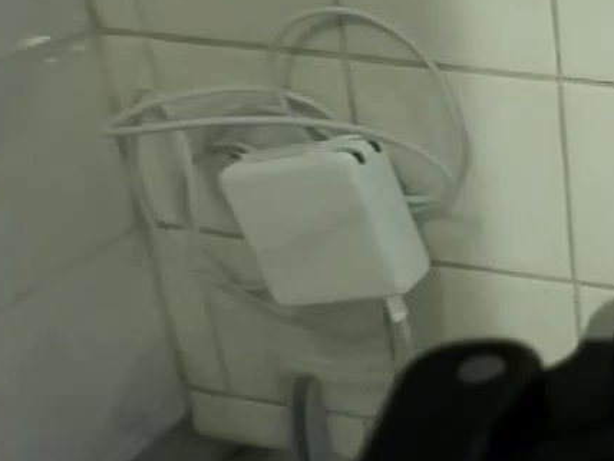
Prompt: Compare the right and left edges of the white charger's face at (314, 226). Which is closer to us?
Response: right

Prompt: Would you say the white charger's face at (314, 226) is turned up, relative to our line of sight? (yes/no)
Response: no

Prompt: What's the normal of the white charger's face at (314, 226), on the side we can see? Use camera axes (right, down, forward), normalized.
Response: [-0.51, 0.52, -0.68]

